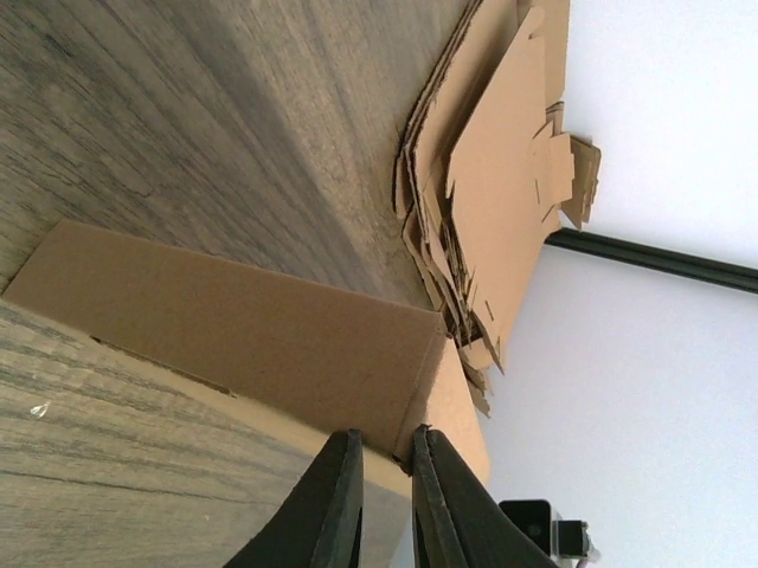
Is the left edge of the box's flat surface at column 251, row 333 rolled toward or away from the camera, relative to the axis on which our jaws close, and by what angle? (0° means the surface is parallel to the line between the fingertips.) away by 14 degrees
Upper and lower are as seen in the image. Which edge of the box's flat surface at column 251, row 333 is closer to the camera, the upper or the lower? lower
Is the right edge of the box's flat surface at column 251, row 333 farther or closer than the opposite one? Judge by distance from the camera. closer
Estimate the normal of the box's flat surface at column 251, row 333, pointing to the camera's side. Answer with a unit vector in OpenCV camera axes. (-0.25, -0.48, -0.84)
